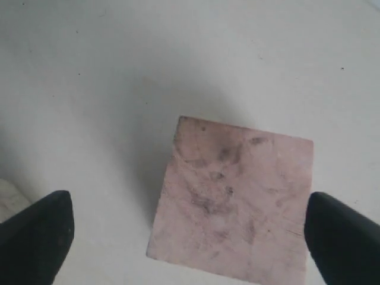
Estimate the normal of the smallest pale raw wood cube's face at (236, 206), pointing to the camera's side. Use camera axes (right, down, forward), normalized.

(-0.02, -0.26, -0.96)

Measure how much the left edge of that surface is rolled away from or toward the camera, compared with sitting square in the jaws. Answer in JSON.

{"direction": "away", "degrees": 3}

